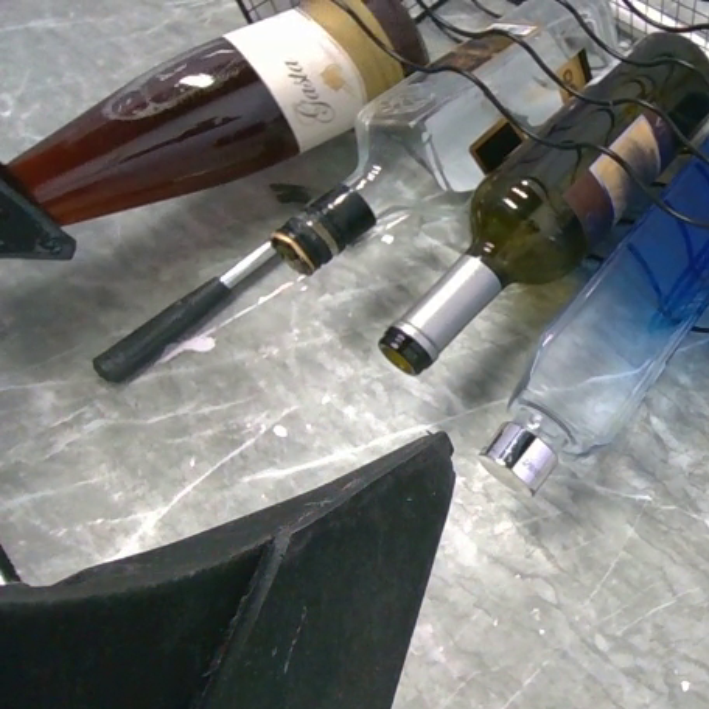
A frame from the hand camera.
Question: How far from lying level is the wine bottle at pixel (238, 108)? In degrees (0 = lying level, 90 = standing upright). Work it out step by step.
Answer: Ends: right (417, 30); left (23, 200)
Axis, left to right (right, down, forward): [0.84, -0.55, 0.00]
Up: [-0.29, -0.46, -0.84]
Result: 1 degree

